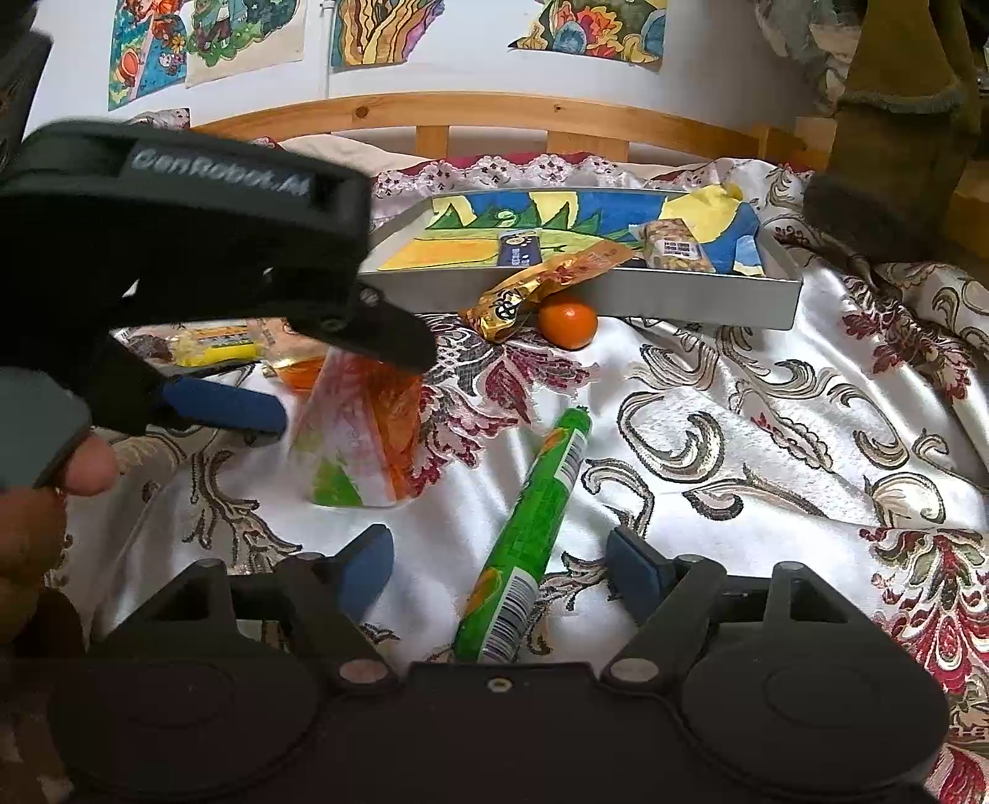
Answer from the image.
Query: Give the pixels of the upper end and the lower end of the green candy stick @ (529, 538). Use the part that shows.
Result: (578, 406) and (475, 667)
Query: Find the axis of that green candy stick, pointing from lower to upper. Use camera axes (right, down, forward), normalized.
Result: x=0.32, y=-0.46, z=0.83
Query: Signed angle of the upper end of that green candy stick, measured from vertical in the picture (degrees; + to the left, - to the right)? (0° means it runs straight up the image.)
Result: -22
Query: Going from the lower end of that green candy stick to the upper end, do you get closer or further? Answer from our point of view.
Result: Further
